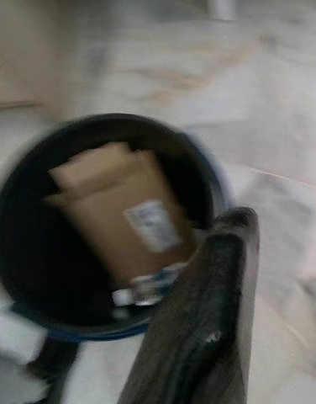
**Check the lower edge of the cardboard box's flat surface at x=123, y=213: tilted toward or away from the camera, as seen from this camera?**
Away from the camera

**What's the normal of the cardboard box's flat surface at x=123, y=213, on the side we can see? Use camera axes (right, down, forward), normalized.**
(0.14, 0.43, -0.89)

